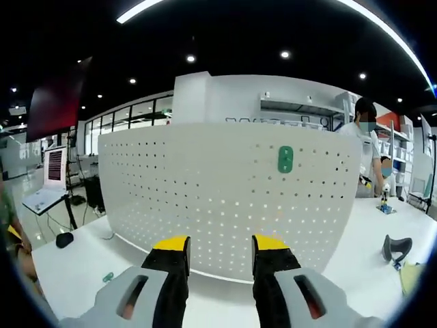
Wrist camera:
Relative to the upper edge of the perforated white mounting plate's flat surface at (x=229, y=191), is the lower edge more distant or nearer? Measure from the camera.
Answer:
More distant.
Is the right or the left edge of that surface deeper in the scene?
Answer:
Left.
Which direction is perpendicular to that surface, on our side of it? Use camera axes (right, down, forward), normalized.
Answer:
x=-0.27, y=0.12, z=-0.95
